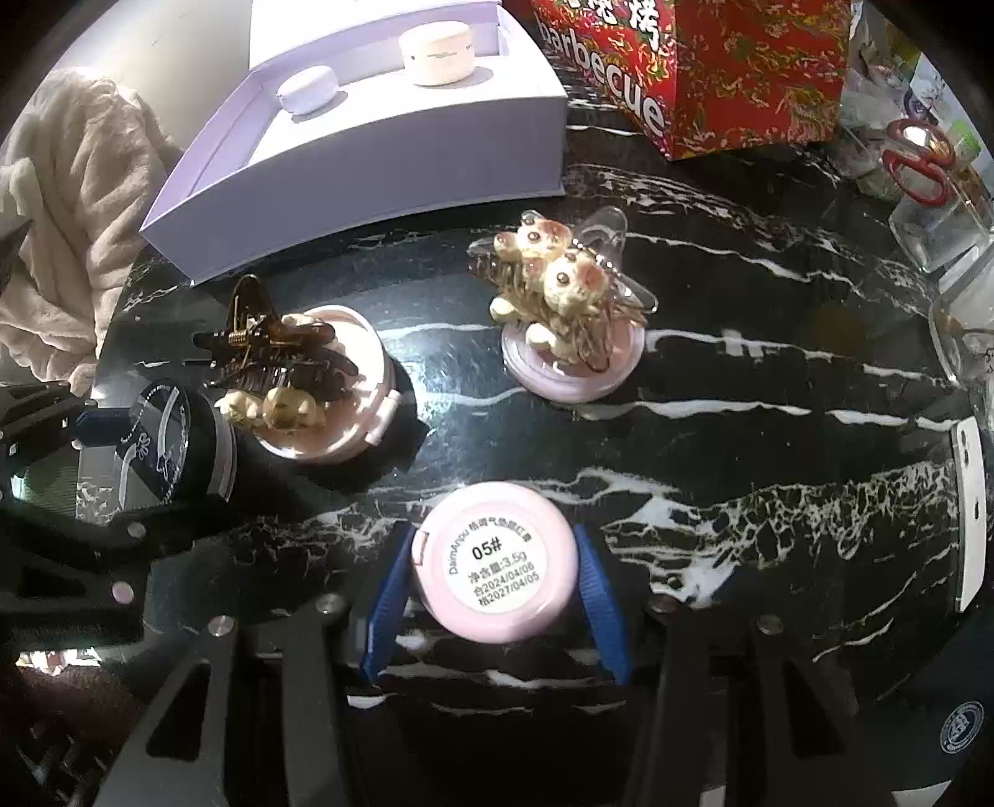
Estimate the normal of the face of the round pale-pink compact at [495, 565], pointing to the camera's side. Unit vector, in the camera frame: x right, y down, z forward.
(0.00, -0.35, -0.94)
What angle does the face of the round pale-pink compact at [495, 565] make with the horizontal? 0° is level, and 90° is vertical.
5°
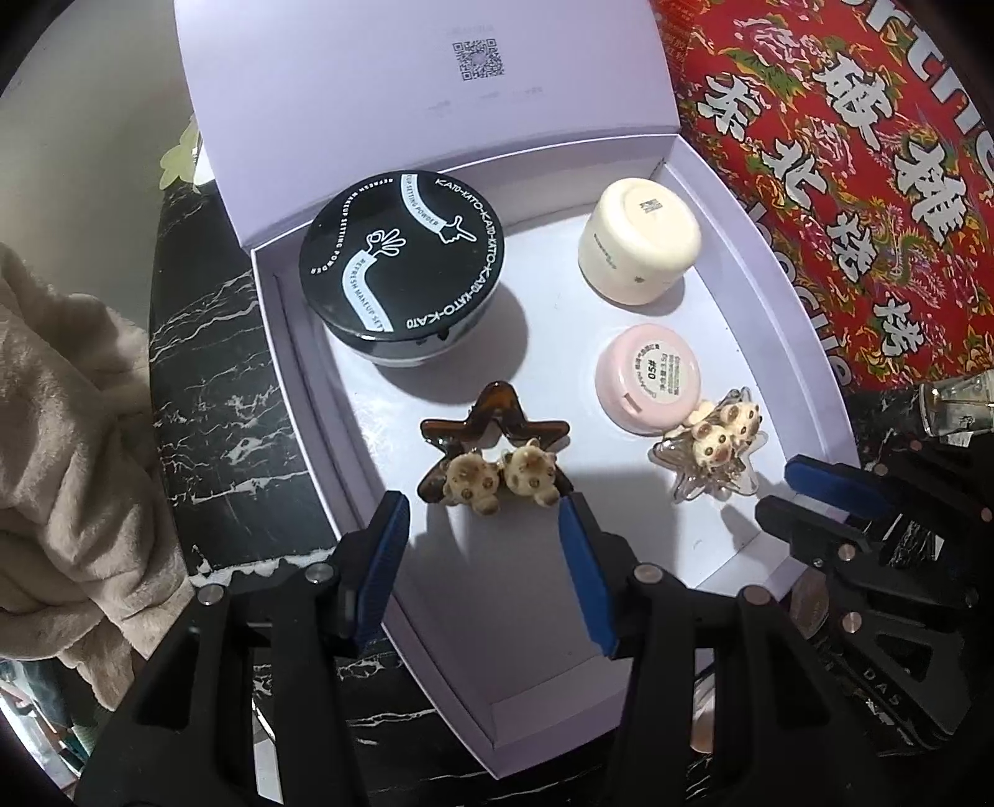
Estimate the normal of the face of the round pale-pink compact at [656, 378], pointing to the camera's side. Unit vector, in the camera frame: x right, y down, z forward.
(0.11, -0.18, -0.98)
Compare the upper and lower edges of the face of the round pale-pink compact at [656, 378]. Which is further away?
the upper edge
